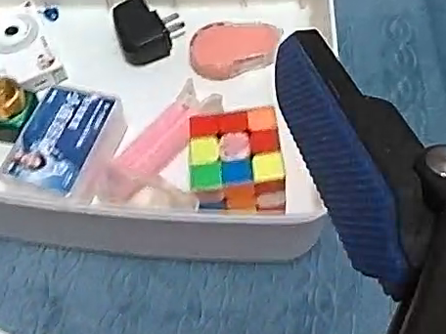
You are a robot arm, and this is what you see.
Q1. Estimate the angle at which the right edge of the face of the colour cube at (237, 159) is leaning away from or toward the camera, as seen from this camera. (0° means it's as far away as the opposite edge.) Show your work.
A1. Normal (right, down, forward): [-0.08, -0.49, -0.87]
Result: Toward by 4°

